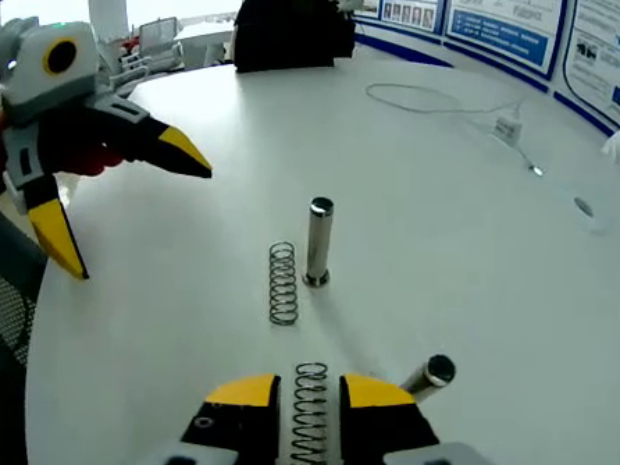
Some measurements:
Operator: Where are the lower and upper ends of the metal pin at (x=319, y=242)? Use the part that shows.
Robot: (x=315, y=287) and (x=322, y=197)
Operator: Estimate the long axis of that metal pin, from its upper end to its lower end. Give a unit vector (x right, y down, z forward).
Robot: x=-0.03, y=0.70, z=0.72
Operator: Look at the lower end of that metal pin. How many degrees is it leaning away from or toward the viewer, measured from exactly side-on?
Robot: 49° away
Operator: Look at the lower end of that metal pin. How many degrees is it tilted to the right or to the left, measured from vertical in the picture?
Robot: 5° left
